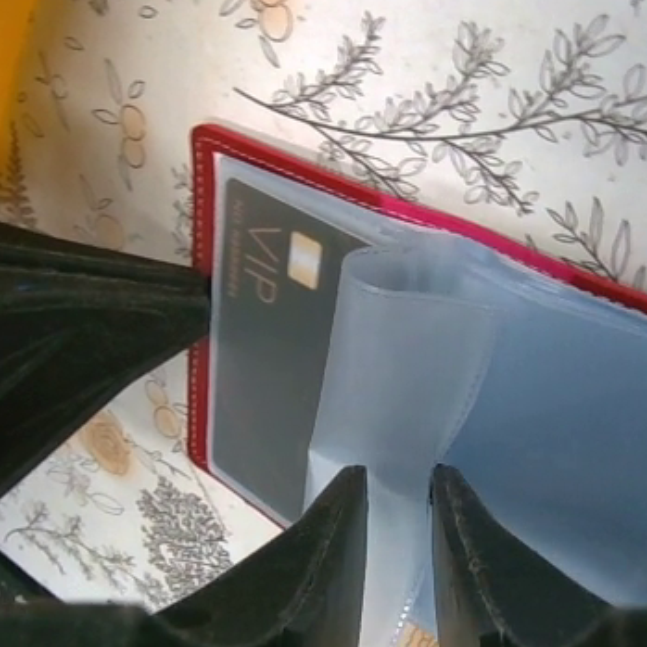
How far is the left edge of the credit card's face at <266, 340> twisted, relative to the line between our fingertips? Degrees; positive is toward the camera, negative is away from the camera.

-36

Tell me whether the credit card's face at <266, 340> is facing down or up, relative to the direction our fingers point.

up

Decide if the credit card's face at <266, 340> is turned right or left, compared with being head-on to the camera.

left

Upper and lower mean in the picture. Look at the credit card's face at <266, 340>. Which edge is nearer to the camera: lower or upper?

upper

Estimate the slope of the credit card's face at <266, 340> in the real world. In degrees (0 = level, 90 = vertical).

2°

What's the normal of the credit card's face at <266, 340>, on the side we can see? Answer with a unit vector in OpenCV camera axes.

[-0.66, 0.28, -0.69]

